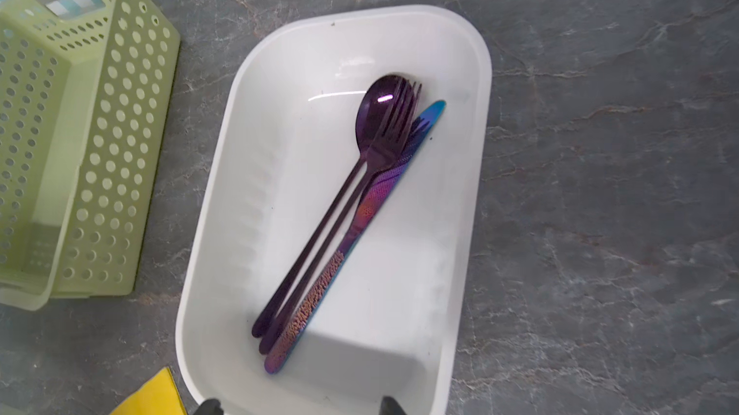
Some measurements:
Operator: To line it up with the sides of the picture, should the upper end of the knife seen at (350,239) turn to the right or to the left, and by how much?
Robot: Turn it 33 degrees to the left
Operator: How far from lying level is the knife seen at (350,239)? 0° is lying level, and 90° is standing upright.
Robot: 1 degree
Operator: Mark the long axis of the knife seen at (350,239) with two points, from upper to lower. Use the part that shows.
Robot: (440,99) and (266,370)
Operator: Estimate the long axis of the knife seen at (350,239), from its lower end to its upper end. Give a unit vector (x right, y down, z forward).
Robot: x=0.55, y=-0.82, z=0.14
